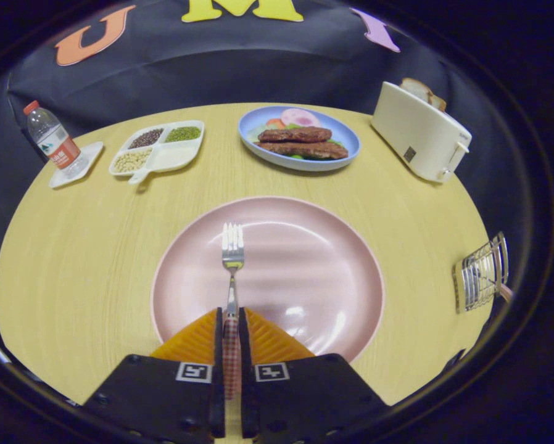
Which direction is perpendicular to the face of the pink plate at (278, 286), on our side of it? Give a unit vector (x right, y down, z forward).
x=0.14, y=-0.52, z=-0.84
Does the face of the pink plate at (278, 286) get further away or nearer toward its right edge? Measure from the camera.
further away
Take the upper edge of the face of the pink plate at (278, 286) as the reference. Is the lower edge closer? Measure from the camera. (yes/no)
yes
